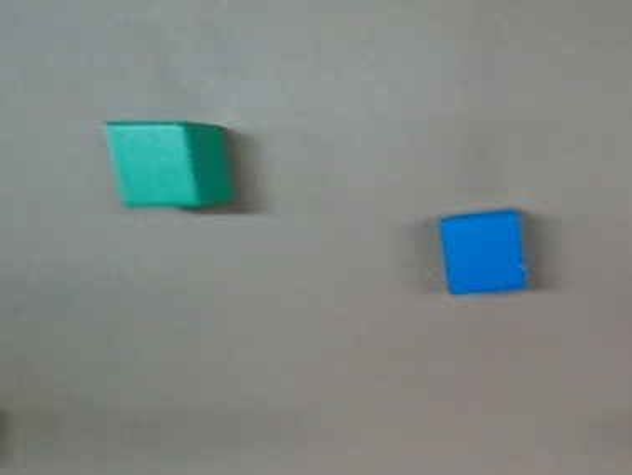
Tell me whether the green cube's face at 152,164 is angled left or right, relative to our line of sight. left
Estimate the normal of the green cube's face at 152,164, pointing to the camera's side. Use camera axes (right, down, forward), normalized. x=-0.32, y=0.12, z=-0.94
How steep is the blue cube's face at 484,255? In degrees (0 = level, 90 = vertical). 1 deg
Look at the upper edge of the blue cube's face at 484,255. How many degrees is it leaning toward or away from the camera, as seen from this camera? toward the camera by 7 deg
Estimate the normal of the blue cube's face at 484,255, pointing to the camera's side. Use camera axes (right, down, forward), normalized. x=-0.31, y=0.11, z=-0.94
